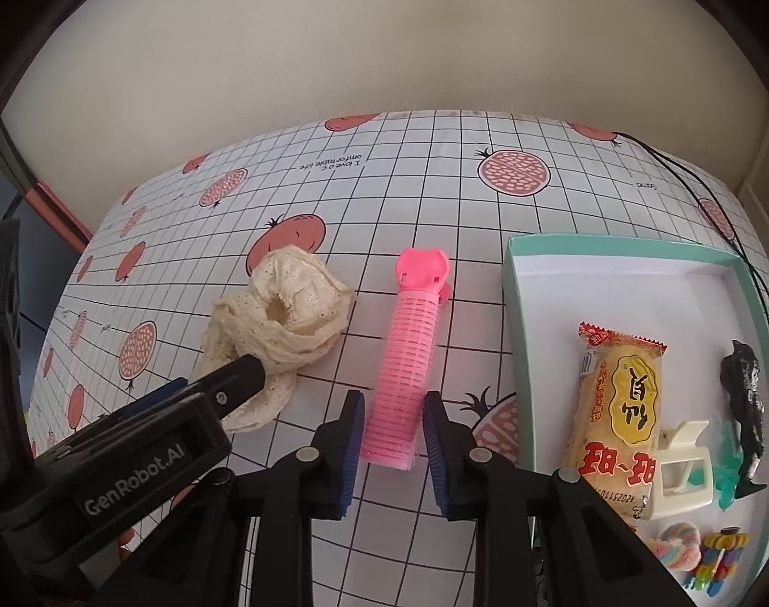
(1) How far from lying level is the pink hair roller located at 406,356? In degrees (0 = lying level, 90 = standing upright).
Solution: 2 deg
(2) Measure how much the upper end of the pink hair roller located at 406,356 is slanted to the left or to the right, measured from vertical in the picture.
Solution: To the right by 12 deg
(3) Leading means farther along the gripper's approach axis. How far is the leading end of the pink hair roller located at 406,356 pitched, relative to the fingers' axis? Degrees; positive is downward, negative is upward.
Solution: -54
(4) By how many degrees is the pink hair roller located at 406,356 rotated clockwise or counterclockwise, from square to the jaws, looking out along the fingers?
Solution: Clockwise by 16 deg
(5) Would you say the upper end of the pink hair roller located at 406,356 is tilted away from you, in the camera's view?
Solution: Yes
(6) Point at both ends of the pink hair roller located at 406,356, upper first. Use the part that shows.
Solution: 429,247 and 381,465
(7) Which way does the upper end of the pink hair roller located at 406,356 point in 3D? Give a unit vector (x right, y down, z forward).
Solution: x=0.23, y=-0.89, z=0.40
